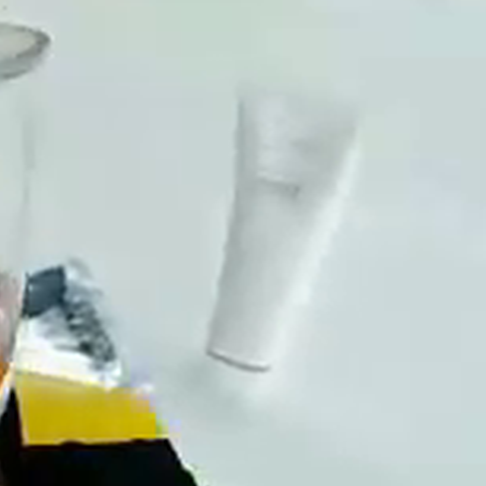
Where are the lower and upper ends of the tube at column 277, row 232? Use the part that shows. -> column 236, row 367 and column 306, row 93
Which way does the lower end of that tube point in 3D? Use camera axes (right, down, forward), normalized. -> [-0.17, 0.78, 0.60]
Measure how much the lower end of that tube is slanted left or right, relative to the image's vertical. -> 14 degrees left
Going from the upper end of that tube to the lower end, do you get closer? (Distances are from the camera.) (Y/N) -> N
